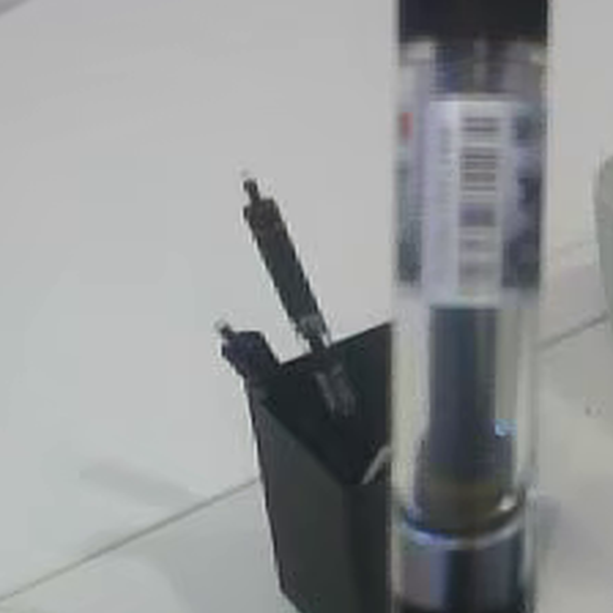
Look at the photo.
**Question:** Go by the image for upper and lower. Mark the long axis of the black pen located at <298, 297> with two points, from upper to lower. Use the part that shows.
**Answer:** <245, 176> and <349, 415>

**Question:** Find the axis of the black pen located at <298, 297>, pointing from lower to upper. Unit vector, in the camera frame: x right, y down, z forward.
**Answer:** [-0.36, -0.84, -0.39]

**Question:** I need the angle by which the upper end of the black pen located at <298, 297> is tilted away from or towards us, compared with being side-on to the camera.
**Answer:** Towards by 23°.

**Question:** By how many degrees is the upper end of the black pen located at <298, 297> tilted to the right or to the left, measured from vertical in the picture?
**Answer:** Left by 24°.

